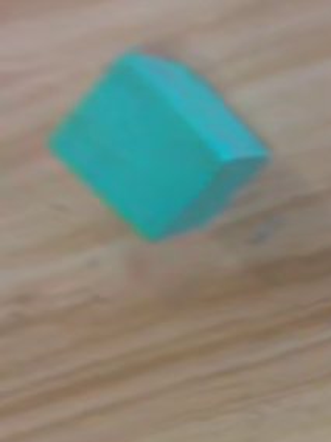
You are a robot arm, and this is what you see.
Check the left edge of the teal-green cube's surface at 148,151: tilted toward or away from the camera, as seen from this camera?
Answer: away from the camera
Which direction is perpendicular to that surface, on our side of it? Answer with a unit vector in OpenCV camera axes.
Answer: (-0.45, 0.13, -0.89)
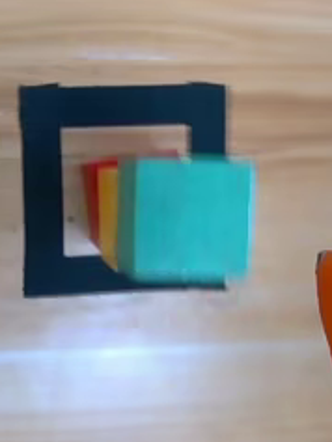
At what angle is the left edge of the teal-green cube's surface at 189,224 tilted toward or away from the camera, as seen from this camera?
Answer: 13 deg toward the camera
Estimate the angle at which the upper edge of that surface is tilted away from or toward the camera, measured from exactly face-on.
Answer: 2 deg toward the camera
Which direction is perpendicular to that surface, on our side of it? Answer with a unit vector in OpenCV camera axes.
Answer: (0.20, 0.03, -0.98)
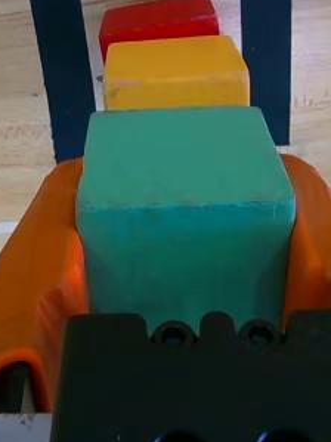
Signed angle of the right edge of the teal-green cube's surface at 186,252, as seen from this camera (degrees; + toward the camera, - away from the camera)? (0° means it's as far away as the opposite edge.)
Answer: -6
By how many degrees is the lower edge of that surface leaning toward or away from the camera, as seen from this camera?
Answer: 37 deg away from the camera
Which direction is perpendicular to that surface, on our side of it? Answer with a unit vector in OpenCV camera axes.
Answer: (0.06, 0.56, -0.82)
